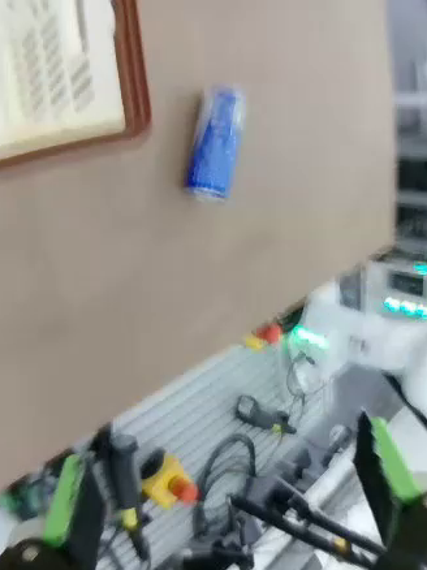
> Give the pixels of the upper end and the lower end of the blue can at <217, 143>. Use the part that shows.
<227, 87> and <207, 199>
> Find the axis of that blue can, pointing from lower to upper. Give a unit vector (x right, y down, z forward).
[0.17, -0.98, -0.05]
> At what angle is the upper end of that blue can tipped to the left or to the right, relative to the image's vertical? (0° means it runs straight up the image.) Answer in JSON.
{"direction": "right", "degrees": 10}
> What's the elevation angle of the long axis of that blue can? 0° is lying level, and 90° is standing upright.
2°
